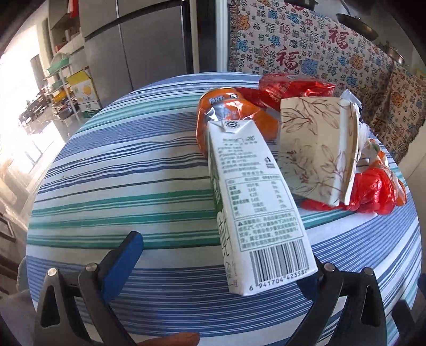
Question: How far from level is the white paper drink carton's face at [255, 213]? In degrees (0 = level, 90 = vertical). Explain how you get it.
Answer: Normal (right, down, forward): [-0.04, -0.64, -0.77]
Up: [0.00, -0.63, -0.77]
Result: 3°

